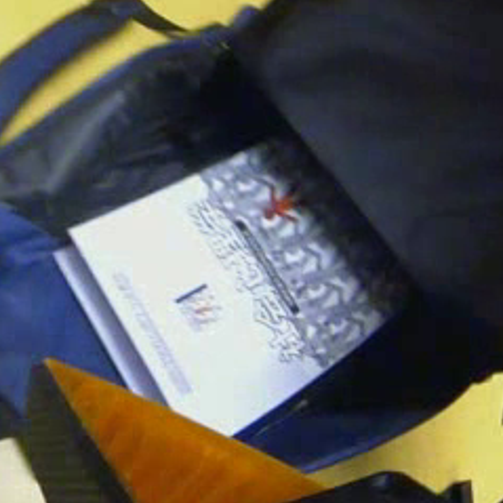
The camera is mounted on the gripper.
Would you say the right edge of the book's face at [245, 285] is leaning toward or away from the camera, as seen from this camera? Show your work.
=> Normal (right, down, forward): [0.52, -0.30, -0.80]
Result: away
